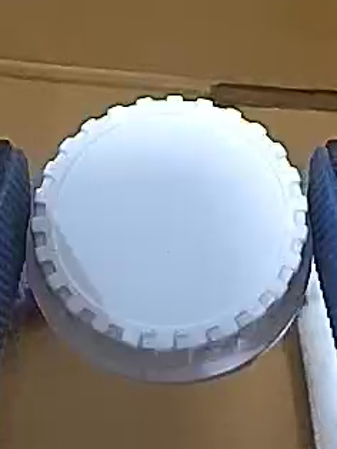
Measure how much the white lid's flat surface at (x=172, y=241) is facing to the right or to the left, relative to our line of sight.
2 degrees right.
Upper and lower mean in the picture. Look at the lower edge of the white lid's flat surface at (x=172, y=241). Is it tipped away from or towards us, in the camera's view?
Towards.
